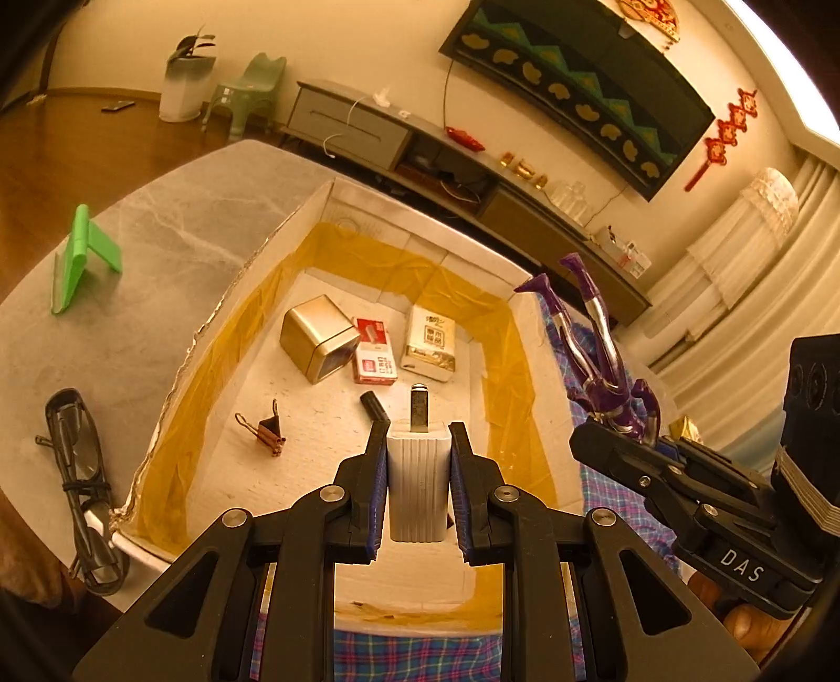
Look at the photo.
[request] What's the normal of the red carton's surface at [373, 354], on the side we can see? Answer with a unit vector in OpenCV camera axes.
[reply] (0.45, -0.58, -0.67)
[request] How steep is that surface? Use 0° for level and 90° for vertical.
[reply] 1 deg
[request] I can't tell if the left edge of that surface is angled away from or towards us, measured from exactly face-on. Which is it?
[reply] Towards
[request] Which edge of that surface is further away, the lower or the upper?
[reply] The upper edge
